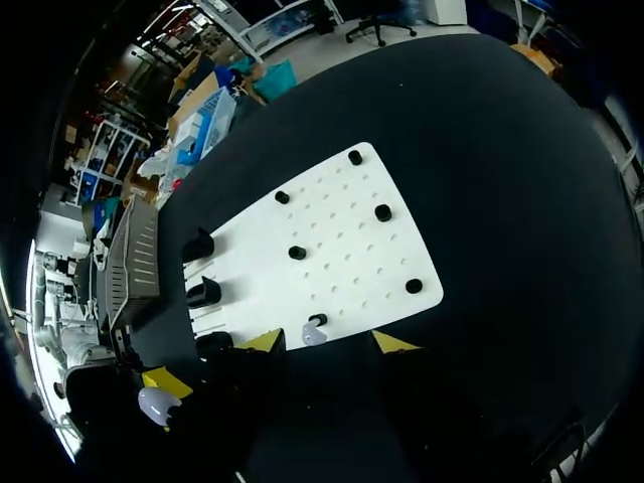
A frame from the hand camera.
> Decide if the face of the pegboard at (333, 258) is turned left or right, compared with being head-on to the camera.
left
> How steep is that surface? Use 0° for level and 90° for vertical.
1°
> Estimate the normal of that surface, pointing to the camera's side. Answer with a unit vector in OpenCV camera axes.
(-0.40, -0.20, -0.89)
